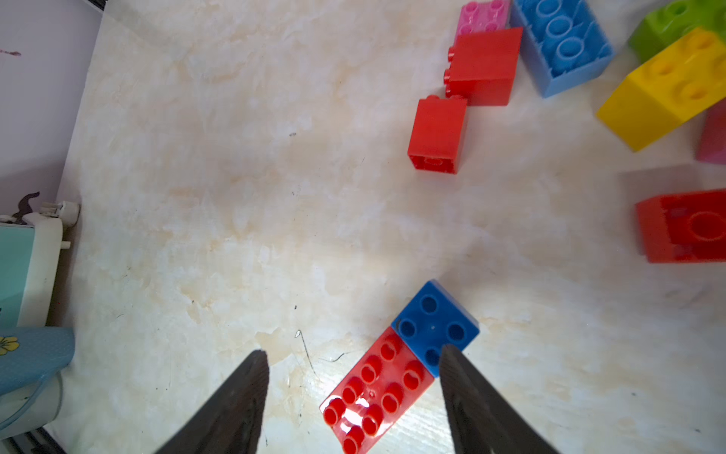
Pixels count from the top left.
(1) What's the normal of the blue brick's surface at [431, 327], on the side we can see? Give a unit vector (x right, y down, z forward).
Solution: x=-0.32, y=-0.14, z=-0.94
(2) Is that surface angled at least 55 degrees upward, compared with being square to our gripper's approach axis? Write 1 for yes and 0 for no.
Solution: 0
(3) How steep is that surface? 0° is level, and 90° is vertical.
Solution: 3 degrees.
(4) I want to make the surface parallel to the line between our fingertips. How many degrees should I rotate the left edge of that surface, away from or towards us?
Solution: Turn it towards us by 21 degrees.
